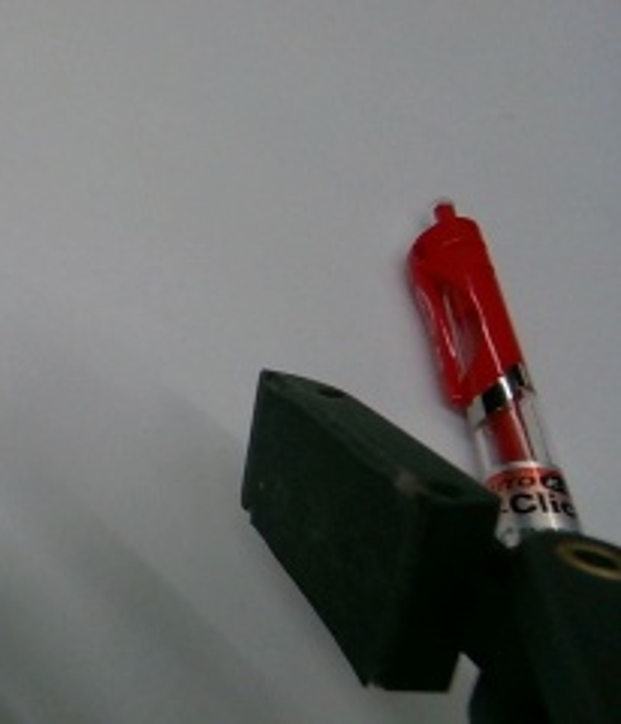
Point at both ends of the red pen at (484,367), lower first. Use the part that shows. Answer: (545,542) and (428,208)
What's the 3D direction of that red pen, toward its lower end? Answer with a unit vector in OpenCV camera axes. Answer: (0.12, 0.81, -0.57)
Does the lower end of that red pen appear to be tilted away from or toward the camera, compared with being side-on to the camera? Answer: Toward the camera
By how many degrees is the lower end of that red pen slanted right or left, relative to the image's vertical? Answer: Right by 19°
